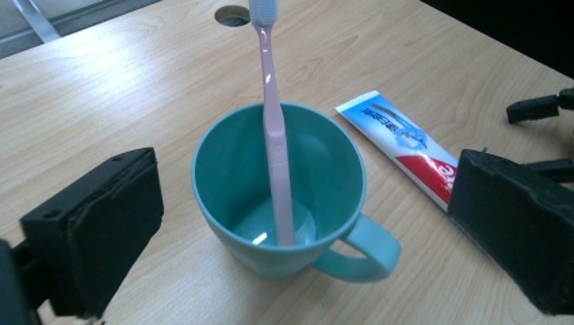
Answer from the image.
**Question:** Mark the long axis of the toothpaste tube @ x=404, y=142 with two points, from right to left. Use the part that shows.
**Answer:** x=461, y=198 and x=351, y=91

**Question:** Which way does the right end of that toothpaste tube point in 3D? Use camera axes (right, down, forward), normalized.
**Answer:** (0.47, 0.70, -0.54)

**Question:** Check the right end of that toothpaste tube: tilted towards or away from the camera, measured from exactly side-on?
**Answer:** Towards.

